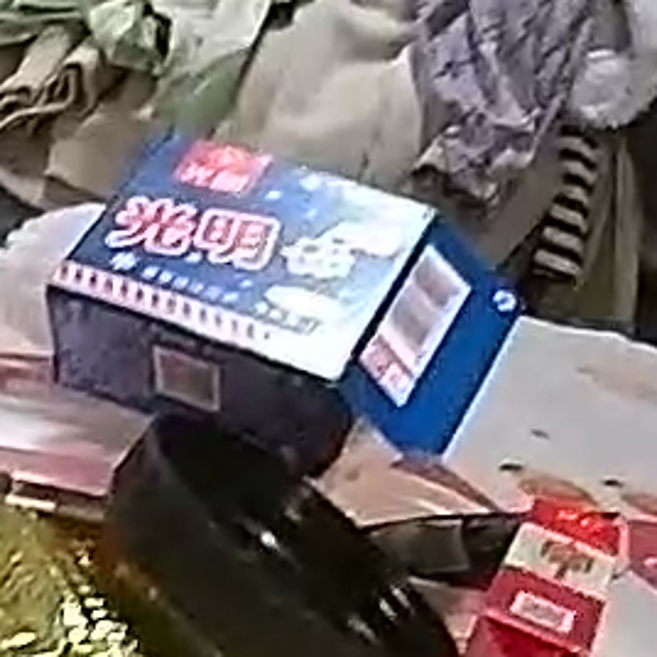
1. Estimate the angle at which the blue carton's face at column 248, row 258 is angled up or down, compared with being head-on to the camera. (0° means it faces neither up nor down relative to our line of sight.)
Up by 46°
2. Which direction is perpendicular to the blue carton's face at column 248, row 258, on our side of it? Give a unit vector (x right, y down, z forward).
x=0.08, y=-0.69, z=-0.72
